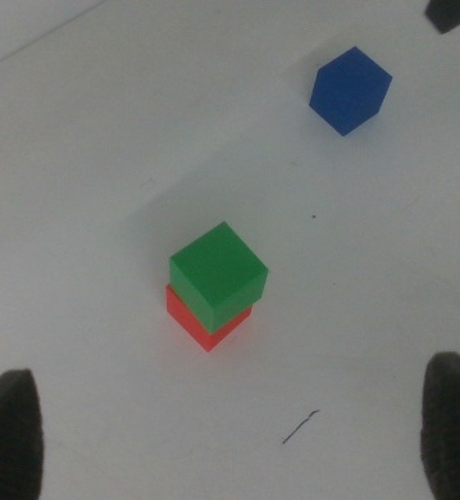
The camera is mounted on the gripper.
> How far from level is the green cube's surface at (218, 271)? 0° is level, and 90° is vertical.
5 deg
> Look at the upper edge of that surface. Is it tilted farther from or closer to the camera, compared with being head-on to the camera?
farther from the camera
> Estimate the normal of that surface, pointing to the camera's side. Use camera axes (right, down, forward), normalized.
(0.03, -0.42, -0.91)
